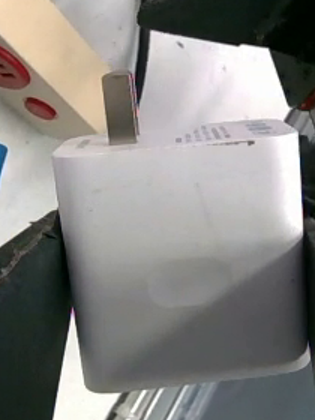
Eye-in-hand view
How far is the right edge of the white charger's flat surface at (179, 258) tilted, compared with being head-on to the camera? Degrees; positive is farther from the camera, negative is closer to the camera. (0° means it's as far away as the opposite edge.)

2

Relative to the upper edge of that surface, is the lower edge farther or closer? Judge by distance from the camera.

Farther

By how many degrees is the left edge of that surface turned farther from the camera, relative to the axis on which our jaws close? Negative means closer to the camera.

-6

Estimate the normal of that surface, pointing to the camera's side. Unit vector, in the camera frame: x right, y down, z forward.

[0.00, 0.23, -0.97]

